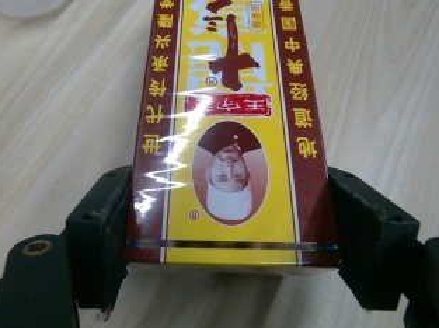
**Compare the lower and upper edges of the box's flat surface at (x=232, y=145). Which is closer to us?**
Lower

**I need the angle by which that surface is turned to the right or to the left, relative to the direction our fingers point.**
0°

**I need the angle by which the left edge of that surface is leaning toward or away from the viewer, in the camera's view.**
Toward by 6°

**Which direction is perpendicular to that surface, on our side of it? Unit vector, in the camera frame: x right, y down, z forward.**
(0.06, -0.39, -0.92)

